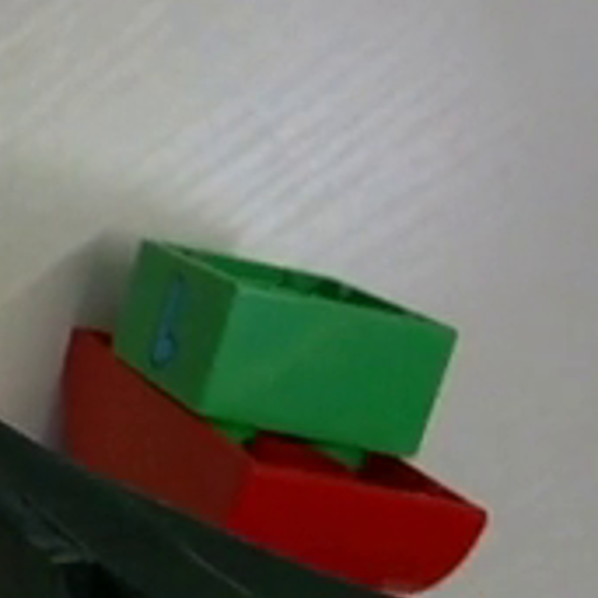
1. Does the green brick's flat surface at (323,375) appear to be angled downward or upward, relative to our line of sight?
Down.
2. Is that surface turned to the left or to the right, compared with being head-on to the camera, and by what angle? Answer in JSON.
{"direction": "right", "degrees": 25}
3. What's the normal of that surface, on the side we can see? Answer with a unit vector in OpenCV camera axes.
(0.41, 0.21, -0.89)
